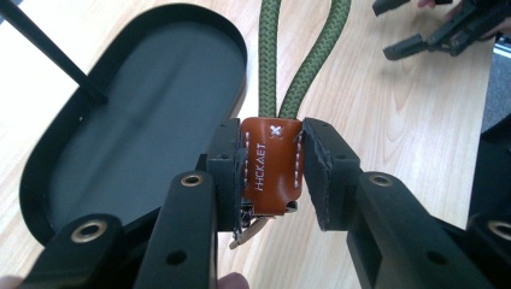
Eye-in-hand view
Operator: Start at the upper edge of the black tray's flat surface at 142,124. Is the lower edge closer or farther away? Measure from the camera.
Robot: Closer.
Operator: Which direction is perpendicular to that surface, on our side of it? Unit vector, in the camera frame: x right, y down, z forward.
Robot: [0.06, -0.29, -0.96]
